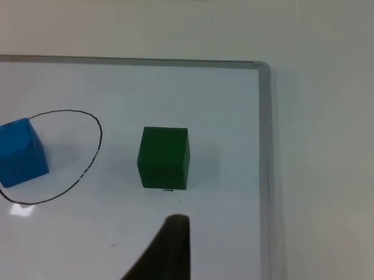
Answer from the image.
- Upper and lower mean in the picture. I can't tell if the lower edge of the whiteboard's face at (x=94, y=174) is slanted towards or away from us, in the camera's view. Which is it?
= towards
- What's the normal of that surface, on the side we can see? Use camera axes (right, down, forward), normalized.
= [-0.07, -0.65, -0.76]
